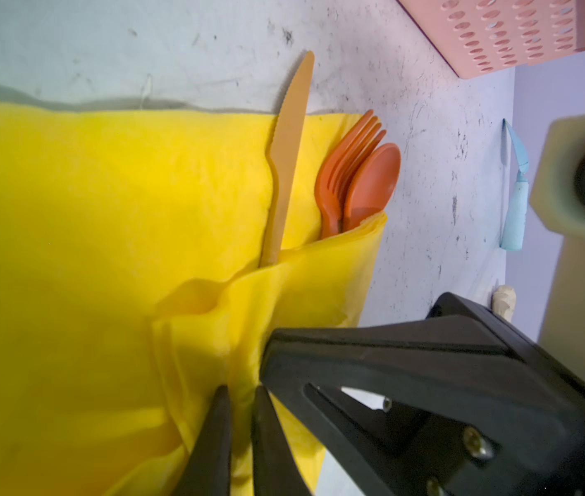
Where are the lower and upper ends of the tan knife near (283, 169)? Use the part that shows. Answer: (268, 269) and (301, 50)
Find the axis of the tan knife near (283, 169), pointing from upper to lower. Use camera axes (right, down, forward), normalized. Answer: (-0.15, 0.98, -0.13)
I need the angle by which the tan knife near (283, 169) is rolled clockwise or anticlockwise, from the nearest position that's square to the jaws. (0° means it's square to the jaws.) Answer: 12 degrees clockwise
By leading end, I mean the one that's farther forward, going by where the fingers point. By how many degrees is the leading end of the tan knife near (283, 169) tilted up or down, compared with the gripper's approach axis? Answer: 57 degrees up
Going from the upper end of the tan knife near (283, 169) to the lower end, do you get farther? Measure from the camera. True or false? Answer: false
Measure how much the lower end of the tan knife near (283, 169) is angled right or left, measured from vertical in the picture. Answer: 9 degrees left
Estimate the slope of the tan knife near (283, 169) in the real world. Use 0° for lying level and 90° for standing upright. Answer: 0 degrees
